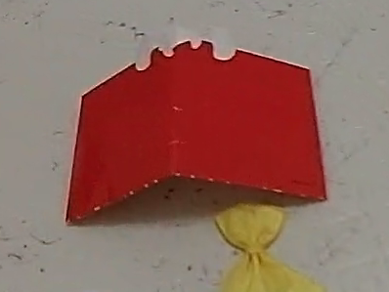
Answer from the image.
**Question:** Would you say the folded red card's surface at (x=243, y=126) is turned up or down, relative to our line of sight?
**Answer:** Up

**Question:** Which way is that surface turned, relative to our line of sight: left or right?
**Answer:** Right

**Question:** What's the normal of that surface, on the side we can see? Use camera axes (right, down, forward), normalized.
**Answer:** (0.32, -0.50, -0.80)

